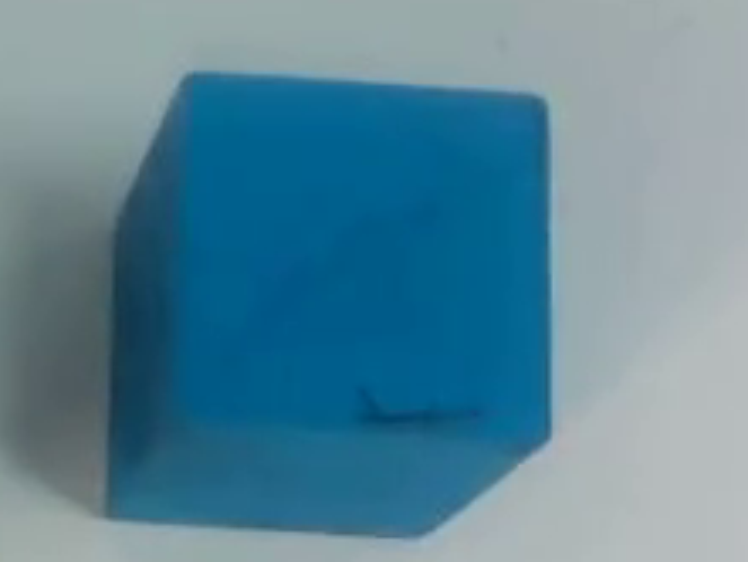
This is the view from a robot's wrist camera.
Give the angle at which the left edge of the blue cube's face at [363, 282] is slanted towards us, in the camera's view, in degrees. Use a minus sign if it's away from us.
17
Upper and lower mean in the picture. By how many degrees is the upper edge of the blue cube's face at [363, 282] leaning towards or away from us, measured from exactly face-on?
away from us by 22°
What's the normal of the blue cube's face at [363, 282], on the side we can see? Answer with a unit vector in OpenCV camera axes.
(0.28, -0.36, -0.89)
